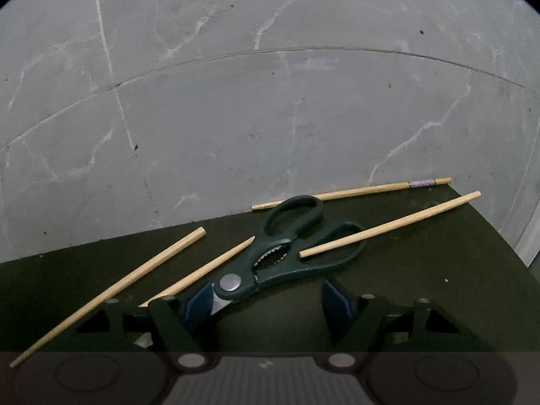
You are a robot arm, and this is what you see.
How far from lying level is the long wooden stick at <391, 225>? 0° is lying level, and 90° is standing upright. 2 deg
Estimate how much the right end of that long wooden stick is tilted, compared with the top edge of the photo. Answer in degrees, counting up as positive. 19
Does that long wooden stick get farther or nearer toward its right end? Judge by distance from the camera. farther
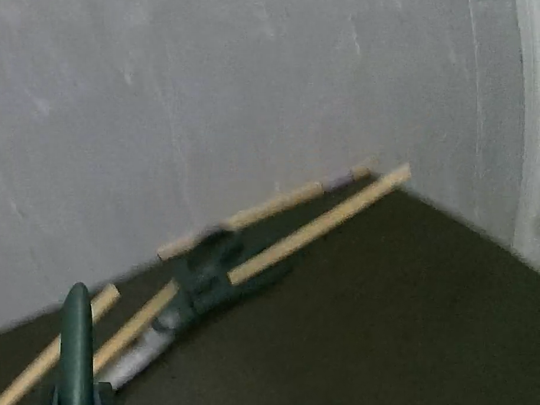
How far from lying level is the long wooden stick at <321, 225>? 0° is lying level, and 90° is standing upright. 1 deg
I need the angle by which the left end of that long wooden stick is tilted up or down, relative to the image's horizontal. down by 32 deg
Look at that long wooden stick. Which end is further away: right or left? right
